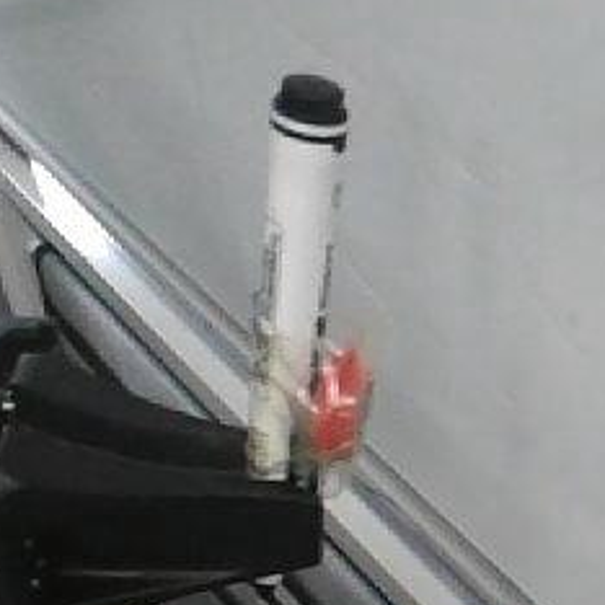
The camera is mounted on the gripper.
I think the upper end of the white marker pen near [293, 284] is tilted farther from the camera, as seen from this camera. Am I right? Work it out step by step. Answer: Ends: upper [322, 77]; lower [265, 479]
Axis, lower to upper (right, down, forward): [0.16, -0.91, -0.38]
Result: Nope.
